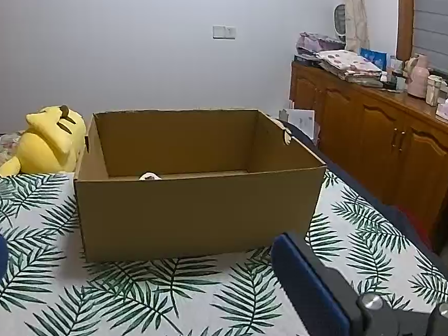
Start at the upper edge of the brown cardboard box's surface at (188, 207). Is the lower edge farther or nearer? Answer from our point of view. farther
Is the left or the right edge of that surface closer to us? left
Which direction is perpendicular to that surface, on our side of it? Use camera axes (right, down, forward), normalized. [0.29, 0.50, -0.82]
